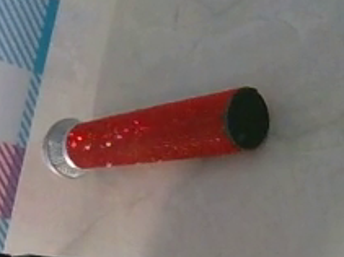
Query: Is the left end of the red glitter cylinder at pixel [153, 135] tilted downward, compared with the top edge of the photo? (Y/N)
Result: Y
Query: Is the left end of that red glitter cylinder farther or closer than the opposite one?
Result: Farther
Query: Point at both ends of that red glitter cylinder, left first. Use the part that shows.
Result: [43, 152] and [269, 117]
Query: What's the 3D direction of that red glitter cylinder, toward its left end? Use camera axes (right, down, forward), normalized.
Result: x=-0.66, y=0.09, z=0.74
